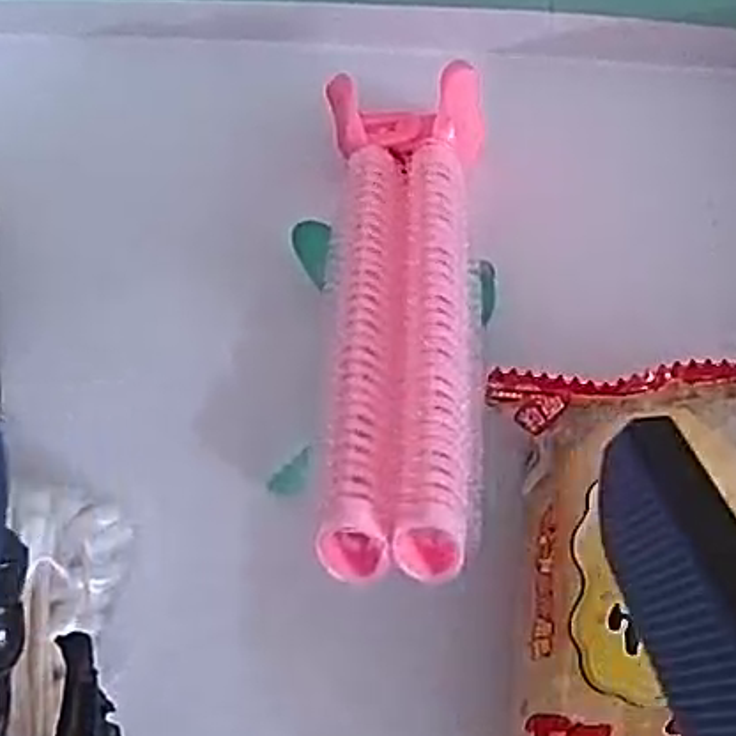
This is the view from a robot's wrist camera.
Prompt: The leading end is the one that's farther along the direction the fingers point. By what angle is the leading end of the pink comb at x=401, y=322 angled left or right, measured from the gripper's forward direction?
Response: 5° right

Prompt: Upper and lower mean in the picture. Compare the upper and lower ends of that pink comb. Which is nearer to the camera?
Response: Lower

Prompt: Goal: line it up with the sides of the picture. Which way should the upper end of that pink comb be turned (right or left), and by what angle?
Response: Turn it 1° left

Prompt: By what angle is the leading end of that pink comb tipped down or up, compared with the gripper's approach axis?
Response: 32° up

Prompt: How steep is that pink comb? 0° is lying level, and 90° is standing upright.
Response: 15°

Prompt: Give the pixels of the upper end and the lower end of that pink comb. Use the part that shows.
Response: x=405, y=60 and x=393, y=583

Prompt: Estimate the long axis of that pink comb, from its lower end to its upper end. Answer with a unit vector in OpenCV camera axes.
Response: [0.04, -0.85, 0.52]

